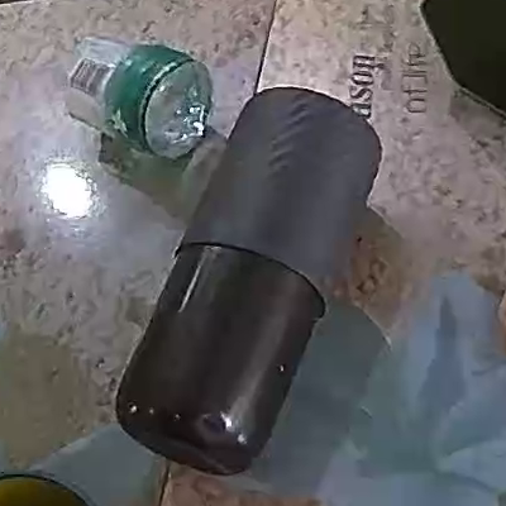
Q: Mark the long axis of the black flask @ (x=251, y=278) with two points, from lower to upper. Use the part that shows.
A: (x=174, y=460) and (x=325, y=94)
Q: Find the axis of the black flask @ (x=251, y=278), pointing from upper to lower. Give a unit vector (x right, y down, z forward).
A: x=-0.36, y=0.86, z=-0.37
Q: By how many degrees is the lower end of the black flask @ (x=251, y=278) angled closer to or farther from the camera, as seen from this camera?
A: 21° closer
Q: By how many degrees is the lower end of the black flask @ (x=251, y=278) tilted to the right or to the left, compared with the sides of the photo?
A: 22° left
